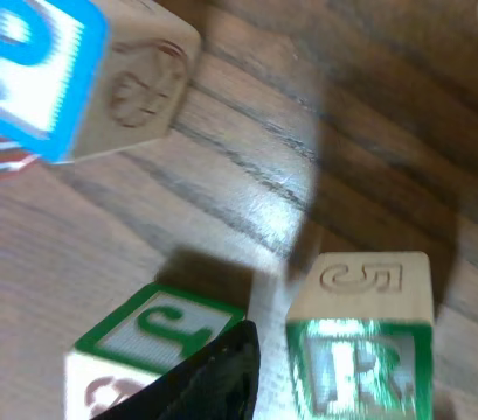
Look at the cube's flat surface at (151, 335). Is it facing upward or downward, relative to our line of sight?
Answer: upward
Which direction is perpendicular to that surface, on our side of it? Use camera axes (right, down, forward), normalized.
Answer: x=0.14, y=-0.89, z=-0.43
